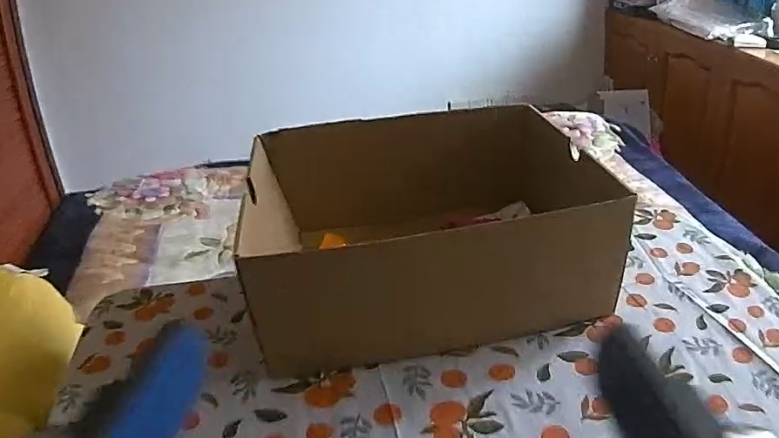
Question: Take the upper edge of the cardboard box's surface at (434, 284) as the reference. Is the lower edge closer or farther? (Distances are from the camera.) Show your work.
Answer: Normal (right, down, forward): [0.17, 0.53, -0.83]
Result: Farther

